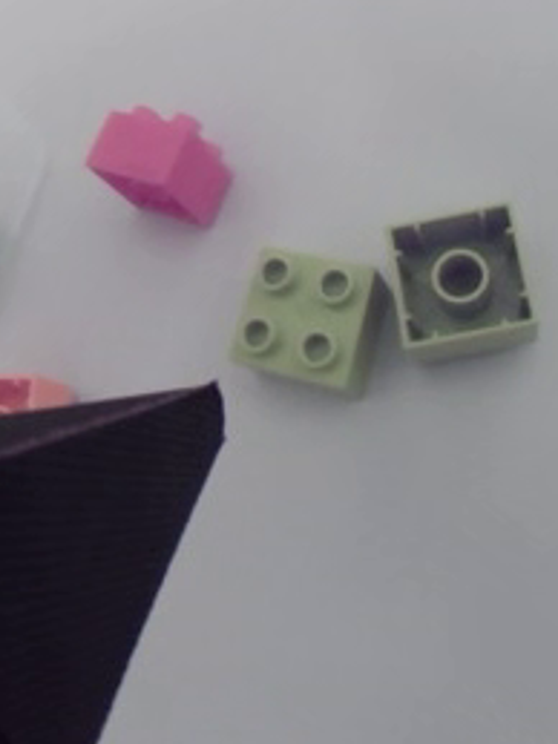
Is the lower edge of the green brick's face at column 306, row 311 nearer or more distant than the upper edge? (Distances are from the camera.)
Nearer.
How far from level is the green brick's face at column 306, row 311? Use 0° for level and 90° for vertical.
2°.
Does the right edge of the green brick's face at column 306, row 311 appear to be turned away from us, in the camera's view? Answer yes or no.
No.
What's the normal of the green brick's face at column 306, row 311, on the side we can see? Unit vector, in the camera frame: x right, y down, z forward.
(-0.34, -0.14, -0.93)
